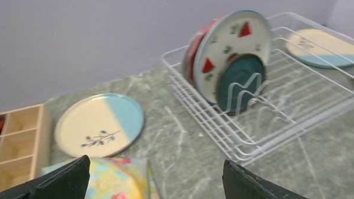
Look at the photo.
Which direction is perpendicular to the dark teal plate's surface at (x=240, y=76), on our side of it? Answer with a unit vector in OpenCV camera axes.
[0.38, 0.18, -0.91]

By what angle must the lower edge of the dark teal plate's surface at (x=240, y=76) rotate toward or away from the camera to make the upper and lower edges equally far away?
Turn it toward the camera by 8°

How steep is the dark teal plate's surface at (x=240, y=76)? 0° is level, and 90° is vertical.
62°

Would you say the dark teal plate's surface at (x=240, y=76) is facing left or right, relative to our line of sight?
Right

